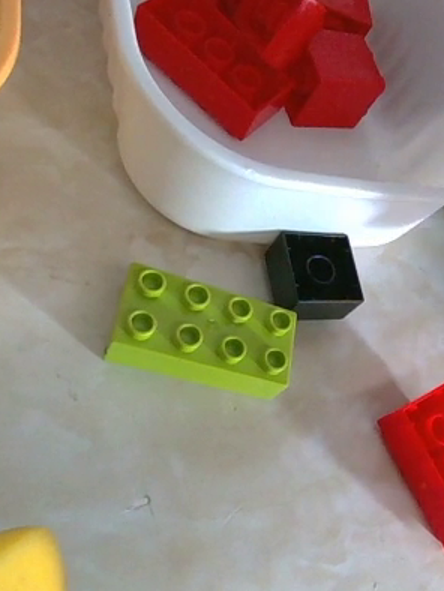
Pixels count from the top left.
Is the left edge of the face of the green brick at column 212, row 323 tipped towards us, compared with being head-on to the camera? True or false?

true

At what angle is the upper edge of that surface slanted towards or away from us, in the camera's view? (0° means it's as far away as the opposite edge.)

23° away from us

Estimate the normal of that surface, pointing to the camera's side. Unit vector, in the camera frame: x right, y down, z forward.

(0.30, -0.42, -0.86)

